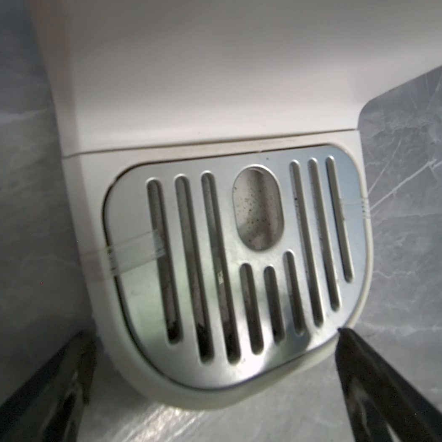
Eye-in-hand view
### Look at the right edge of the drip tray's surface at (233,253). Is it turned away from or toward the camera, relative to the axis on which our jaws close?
away

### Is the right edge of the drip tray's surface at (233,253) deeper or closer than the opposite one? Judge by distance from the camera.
deeper

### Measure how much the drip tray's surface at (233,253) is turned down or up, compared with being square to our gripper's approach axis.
37 degrees up

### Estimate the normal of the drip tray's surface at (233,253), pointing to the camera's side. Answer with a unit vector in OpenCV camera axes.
(0.39, -0.05, -0.92)

